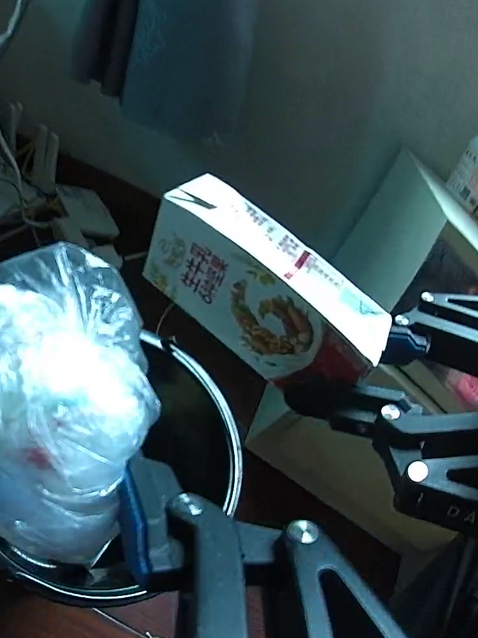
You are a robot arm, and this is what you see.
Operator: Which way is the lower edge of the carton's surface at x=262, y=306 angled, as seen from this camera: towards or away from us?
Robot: Away from us
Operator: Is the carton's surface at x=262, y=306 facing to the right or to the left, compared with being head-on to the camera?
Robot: To the left
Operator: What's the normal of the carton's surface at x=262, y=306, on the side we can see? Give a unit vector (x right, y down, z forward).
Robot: x=-0.50, y=0.51, z=-0.71
